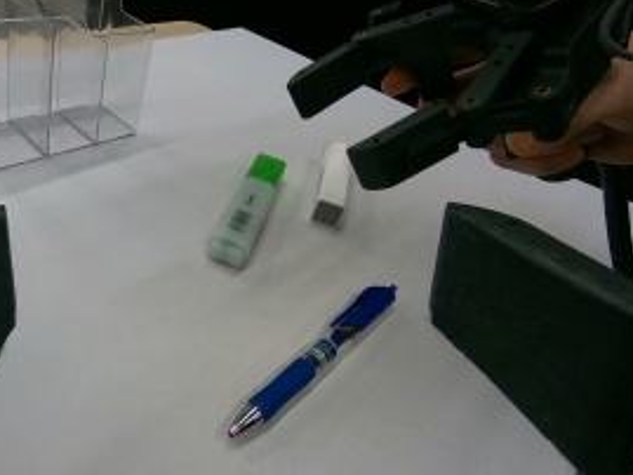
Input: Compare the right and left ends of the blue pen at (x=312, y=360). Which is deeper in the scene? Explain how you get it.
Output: Ends: right (x=390, y=284); left (x=232, y=437)
Axis, left to right (right, down, forward): (0.51, -0.36, 0.78)
Result: the right end
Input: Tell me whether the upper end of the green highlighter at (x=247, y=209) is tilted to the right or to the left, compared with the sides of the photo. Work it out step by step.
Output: Ends: upper (x=274, y=156); lower (x=220, y=261)
Result: to the right
